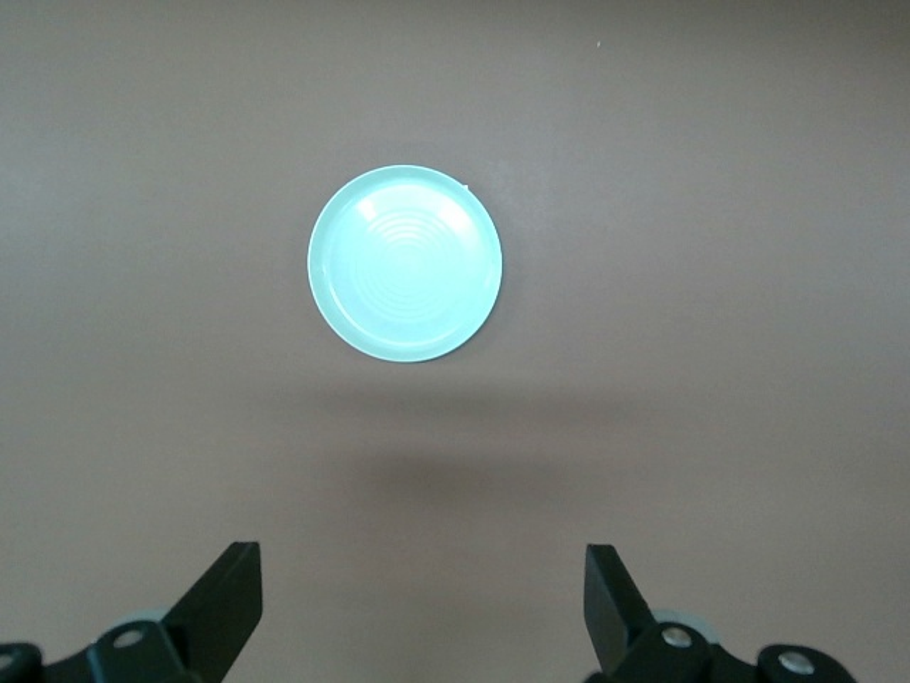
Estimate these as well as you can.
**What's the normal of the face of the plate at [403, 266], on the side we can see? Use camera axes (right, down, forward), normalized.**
(-0.04, 0.12, -0.99)

